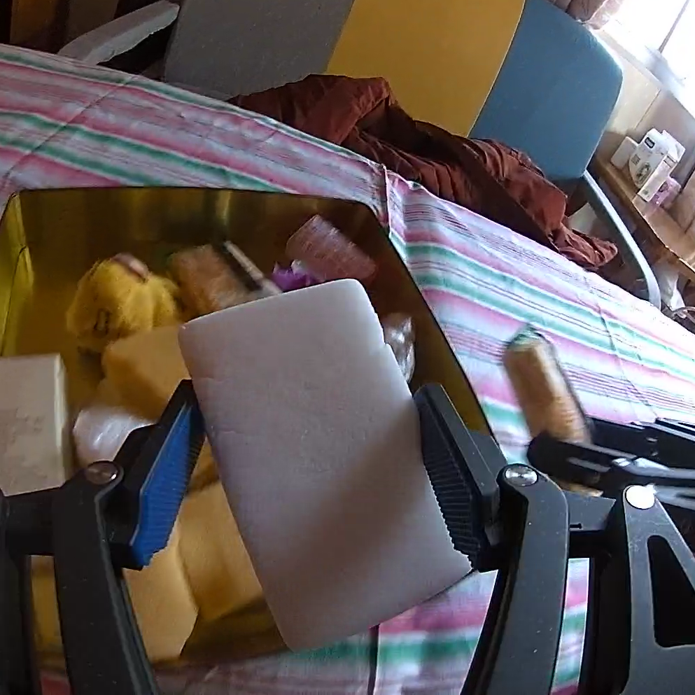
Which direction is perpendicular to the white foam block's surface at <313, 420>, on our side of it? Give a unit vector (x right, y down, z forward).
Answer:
x=0.19, y=-0.29, z=-0.94
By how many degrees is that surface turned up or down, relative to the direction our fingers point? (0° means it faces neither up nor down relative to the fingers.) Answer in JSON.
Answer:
{"direction": "up", "degrees": 42}
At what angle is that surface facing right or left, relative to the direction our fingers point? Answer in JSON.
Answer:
{"direction": "right", "degrees": 7}
